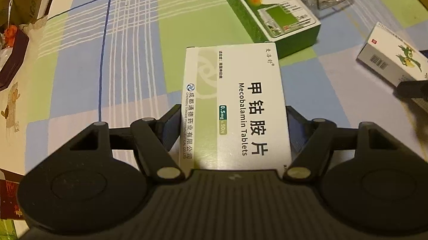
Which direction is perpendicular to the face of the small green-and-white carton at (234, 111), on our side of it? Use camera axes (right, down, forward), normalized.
(-0.15, -0.28, -0.95)
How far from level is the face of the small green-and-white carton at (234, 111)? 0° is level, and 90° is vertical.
2°.
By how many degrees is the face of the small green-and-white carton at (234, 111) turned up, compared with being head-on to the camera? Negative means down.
18
